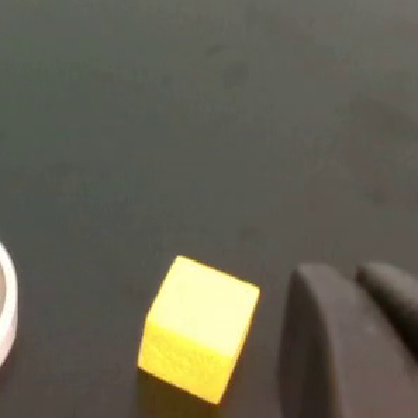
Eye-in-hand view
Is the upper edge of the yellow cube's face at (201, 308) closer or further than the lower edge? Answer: further
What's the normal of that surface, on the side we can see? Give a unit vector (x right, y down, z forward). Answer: [0.16, -0.64, -0.75]
